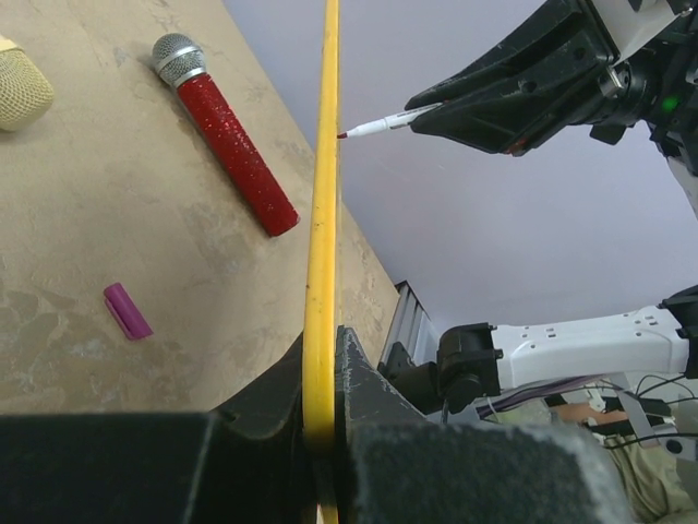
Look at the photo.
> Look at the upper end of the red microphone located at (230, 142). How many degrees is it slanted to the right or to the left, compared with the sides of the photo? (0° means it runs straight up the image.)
Left by 33°.
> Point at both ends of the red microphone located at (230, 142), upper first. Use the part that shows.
(162, 36) and (287, 230)
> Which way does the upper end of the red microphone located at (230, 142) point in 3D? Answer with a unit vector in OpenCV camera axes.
[-0.50, -0.82, -0.27]
